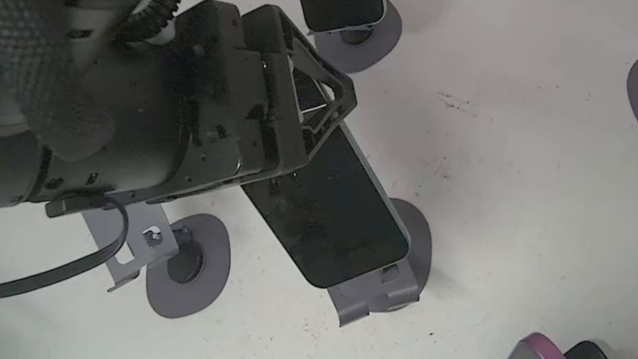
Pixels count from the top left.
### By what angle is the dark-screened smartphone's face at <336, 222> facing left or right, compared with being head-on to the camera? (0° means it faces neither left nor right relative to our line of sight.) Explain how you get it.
Normal (right, down, forward): (-0.05, 0.57, -0.82)
Result: left by 1 degree

